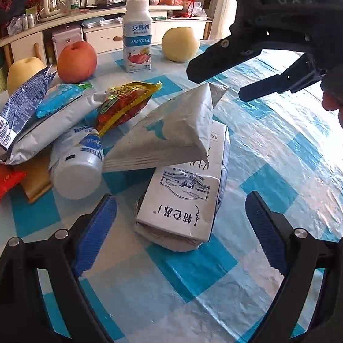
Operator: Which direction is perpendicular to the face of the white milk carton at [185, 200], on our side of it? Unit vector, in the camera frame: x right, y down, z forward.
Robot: x=0.08, y=-0.51, z=-0.86
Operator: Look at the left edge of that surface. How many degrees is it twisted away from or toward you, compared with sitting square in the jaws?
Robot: toward by 6°
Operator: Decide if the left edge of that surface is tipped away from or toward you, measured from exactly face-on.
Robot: toward
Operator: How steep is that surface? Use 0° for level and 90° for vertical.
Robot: 3°
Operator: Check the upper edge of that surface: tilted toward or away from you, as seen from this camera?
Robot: away
